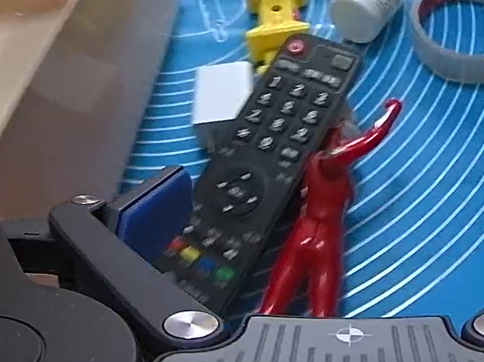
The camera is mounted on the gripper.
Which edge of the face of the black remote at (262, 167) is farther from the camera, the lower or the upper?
Upper
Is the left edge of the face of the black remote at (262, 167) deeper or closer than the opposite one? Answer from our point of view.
Deeper
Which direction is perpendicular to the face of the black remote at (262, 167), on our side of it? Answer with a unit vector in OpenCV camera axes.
x=-0.31, y=-0.37, z=-0.88
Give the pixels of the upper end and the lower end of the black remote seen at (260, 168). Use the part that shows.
(330, 37) and (190, 299)
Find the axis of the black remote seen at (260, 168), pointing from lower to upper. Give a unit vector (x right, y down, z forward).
x=0.47, y=-0.86, z=0.19
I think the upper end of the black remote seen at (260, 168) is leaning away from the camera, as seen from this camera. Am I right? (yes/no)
Yes
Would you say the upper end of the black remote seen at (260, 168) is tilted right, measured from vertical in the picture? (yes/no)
Yes
